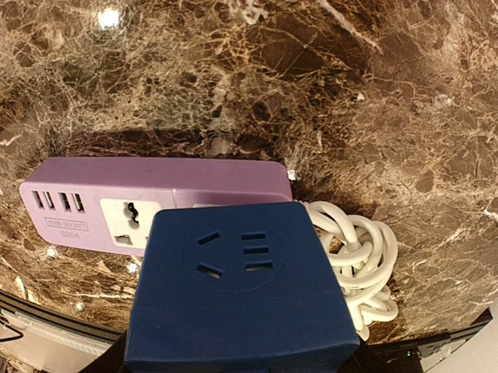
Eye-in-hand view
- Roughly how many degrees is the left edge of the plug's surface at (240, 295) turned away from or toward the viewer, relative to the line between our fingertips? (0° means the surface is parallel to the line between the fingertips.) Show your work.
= Normal (right, down, forward): (0.02, -0.82, -0.57)
Line between the fingertips: (1.00, -0.01, 0.02)
Result: 1 degree toward
